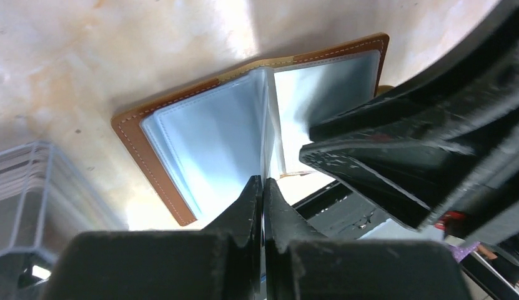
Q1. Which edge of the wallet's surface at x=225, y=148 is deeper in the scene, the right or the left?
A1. right

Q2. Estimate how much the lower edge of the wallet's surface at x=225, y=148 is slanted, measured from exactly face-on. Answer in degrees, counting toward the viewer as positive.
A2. -37

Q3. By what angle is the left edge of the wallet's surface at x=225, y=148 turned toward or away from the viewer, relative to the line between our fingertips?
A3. toward by 22°

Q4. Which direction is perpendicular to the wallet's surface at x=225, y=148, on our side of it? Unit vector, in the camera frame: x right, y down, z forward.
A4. (0.36, 0.58, -0.73)

